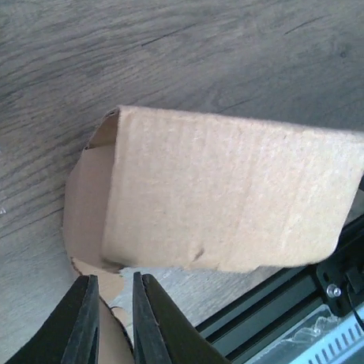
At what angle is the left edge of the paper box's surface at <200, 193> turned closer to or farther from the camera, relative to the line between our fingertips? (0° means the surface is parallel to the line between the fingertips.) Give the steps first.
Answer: Normal (right, down, forward): (0.34, 0.30, -0.89)
Line between the fingertips: (0.98, -0.01, 0.21)
Result: Closer by 9°
